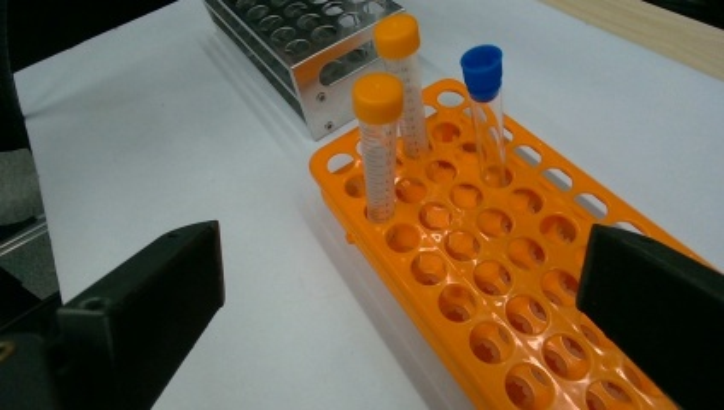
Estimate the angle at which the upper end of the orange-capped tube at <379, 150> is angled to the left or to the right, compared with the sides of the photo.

To the left by 1°.

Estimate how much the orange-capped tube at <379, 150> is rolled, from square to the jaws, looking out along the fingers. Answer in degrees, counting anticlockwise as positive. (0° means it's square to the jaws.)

4

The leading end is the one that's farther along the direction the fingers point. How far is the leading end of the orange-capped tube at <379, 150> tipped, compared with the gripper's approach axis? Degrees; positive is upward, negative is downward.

-53

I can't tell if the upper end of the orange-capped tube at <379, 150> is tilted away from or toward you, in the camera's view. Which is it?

Toward me.

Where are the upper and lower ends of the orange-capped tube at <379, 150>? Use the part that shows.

<377, 73> and <380, 222>

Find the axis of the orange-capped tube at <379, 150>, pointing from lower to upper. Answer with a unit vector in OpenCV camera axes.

x=-0.05, y=-0.58, z=-0.81

